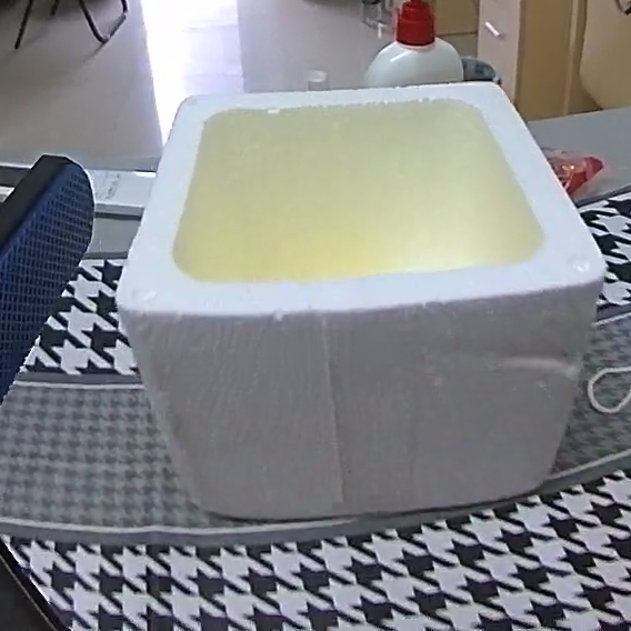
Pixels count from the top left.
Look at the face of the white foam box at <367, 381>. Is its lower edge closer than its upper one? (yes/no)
no
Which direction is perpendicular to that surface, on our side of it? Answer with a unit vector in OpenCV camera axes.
x=0.03, y=0.71, z=-0.71
